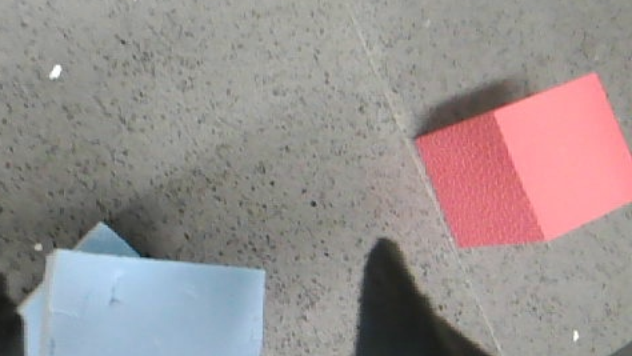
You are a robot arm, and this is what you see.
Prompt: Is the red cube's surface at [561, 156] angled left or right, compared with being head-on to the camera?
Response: Right.

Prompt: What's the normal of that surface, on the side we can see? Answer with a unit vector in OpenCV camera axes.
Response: [0.43, -0.16, -0.89]

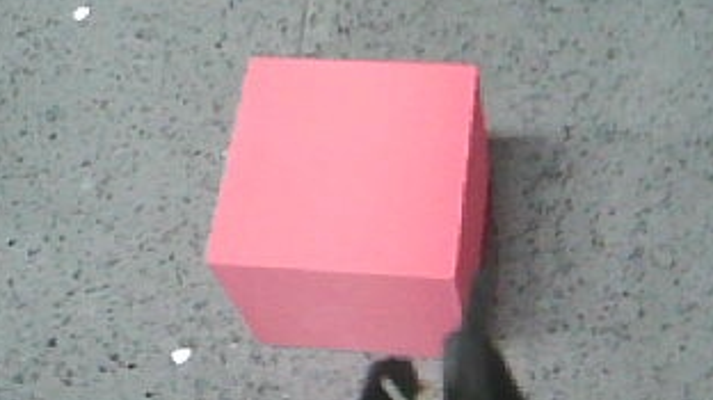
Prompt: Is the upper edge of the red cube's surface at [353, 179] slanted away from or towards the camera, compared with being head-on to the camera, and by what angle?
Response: 28° away.

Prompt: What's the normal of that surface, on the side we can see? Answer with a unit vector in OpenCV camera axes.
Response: [-0.15, -0.45, -0.88]

